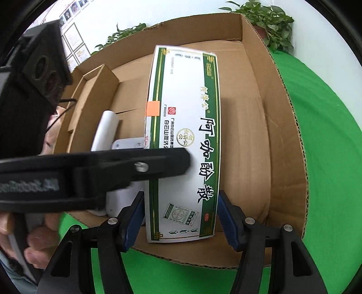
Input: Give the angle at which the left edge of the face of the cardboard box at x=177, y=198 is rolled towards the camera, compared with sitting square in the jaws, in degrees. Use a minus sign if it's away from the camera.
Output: 11
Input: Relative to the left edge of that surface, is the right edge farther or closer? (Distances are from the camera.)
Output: farther
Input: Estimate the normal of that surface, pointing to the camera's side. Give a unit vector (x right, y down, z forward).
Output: x=0.20, y=-0.06, z=-0.98
